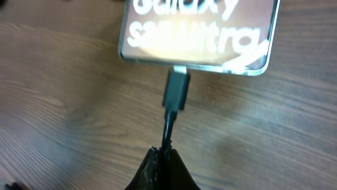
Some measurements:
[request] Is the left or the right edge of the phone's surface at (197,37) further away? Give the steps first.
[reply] Normal (right, down, forward): (-0.36, -0.05, -0.93)
Result: left
